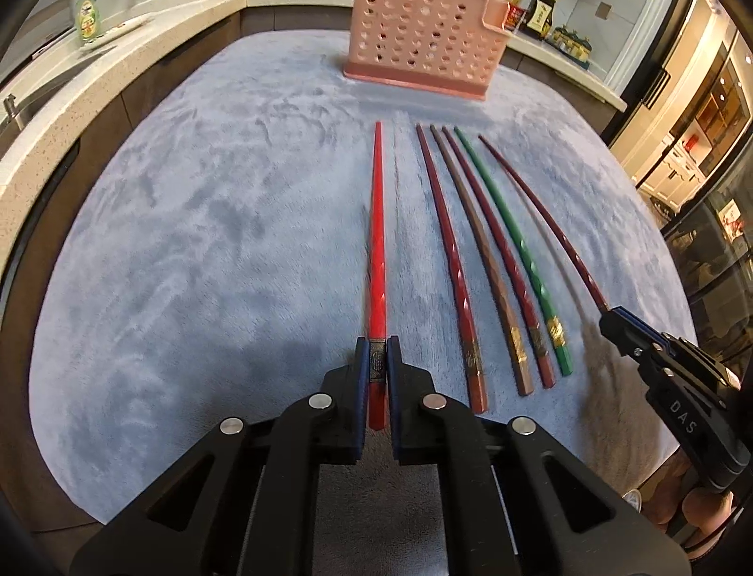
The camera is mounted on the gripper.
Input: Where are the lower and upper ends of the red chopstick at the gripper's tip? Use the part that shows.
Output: x=378, y=430 and x=377, y=121
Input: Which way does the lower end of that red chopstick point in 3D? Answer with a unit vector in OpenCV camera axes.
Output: (0.00, 0.86, -0.51)
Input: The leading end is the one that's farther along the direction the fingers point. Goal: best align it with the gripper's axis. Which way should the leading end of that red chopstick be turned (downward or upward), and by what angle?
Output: turn it 40 deg downward
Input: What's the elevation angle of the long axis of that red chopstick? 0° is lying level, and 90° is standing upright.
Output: 5 deg
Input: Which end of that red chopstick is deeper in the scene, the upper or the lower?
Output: the upper end
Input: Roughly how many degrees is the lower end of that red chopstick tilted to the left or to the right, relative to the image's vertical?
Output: 0 deg
